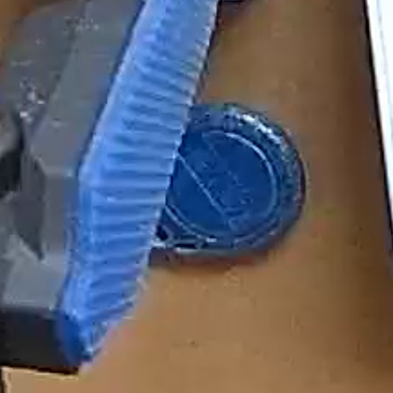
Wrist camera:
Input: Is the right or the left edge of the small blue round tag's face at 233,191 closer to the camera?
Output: Right.
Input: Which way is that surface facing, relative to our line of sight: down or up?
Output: Down.
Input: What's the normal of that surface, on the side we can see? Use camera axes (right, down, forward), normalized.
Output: [-0.21, 0.29, -0.93]
